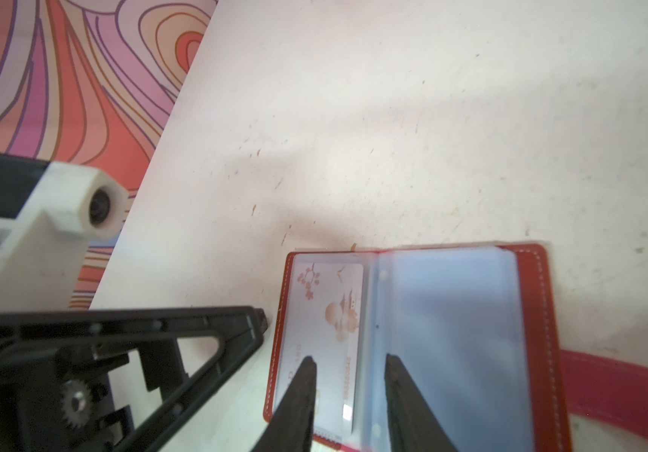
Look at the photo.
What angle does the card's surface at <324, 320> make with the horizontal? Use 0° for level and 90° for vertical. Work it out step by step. Normal (right, down, forward): x=-0.57, y=-0.27, z=-0.78
Up: x=-0.59, y=-0.31, z=-0.75
Result: 3 deg
